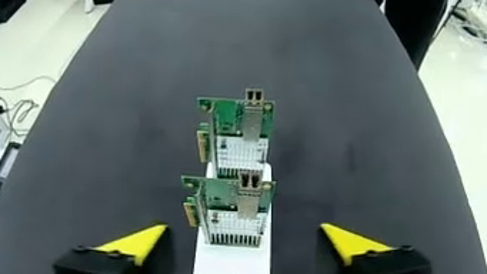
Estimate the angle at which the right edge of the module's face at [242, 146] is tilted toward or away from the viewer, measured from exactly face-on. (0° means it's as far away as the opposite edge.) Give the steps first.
Normal (right, down, forward): (-0.10, 0.71, -0.70)
Result: 9 deg toward.
